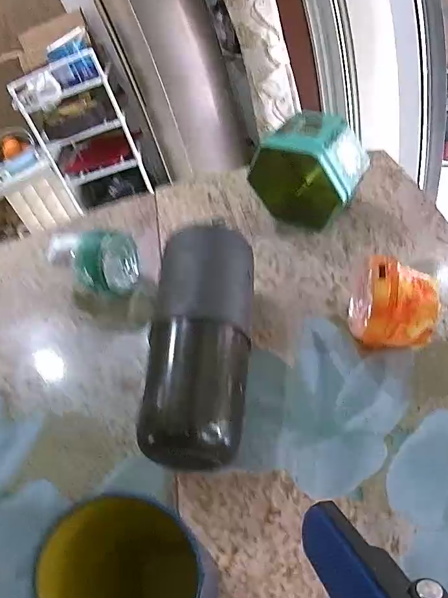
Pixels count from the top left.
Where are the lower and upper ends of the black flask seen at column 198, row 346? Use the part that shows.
column 183, row 469 and column 209, row 223

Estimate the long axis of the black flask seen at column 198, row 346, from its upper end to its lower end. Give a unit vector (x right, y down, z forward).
(-0.06, 0.83, -0.55)

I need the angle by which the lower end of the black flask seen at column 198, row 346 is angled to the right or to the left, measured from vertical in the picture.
To the left by 6 degrees.

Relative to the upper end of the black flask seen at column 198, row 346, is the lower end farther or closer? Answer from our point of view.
Closer.

